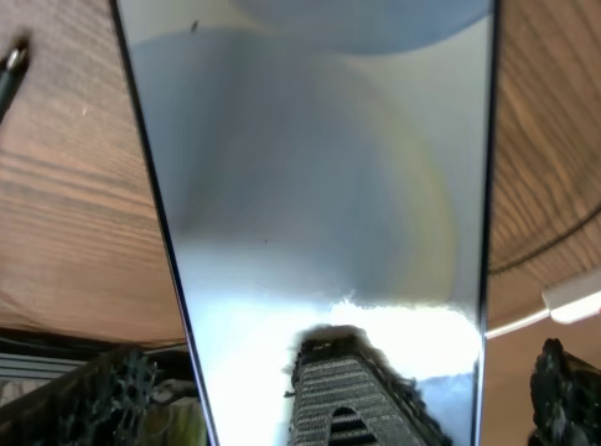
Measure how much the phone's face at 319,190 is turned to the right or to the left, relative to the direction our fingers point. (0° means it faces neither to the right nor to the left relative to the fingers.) to the left by 4 degrees
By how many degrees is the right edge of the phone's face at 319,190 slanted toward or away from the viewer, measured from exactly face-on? toward the viewer by 8 degrees
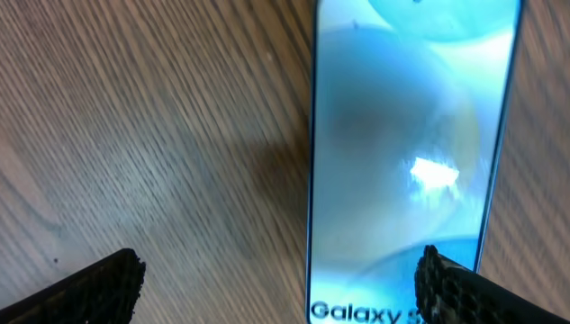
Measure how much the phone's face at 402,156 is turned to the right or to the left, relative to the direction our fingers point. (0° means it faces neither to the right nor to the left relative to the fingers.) to the left by 6 degrees
